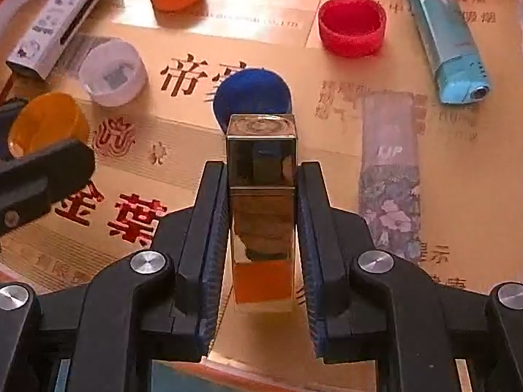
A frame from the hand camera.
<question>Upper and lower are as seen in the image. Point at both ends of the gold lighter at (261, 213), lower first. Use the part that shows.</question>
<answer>(261, 312) and (261, 114)</answer>
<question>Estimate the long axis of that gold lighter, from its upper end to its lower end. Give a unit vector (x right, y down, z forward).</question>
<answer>x=0.00, y=0.85, z=0.52</answer>
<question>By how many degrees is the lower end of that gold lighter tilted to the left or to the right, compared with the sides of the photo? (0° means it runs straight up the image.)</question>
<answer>0°.</answer>
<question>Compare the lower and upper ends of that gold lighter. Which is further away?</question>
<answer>Lower.</answer>
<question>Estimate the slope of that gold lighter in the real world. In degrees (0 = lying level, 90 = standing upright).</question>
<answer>54°.</answer>
